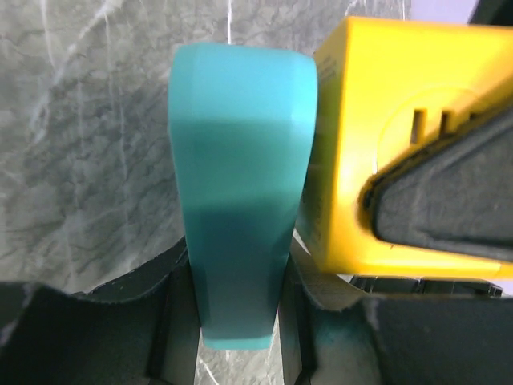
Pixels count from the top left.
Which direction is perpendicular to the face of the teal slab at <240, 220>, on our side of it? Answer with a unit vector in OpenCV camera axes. (0.04, 0.64, -0.76)
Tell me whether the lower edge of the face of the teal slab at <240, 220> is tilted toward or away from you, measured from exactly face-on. Away.
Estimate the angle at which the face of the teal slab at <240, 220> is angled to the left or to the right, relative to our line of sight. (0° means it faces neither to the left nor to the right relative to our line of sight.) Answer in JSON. {"direction": "none", "degrees": 0}
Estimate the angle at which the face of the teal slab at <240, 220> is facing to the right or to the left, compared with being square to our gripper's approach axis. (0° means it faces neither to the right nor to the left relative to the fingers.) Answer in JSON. {"direction": "right", "degrees": 3}
